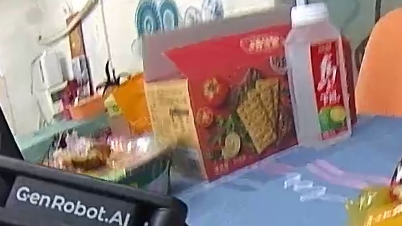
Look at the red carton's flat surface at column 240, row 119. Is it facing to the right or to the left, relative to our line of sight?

to the right

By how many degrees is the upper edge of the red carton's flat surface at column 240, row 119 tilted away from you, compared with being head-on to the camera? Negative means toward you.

-2

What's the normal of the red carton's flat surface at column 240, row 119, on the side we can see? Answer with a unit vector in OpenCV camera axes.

(0.45, 0.02, -0.89)

